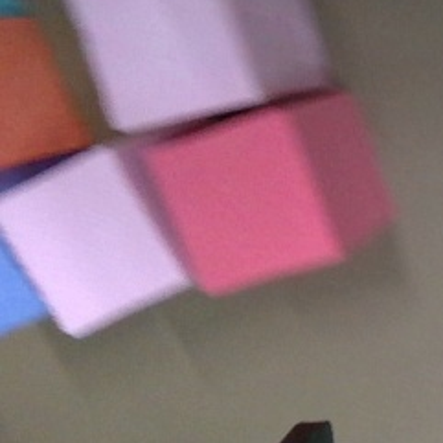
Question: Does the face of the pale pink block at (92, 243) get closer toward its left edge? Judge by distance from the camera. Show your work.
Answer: Normal (right, down, forward): [-0.54, 0.27, -0.80]
Result: no

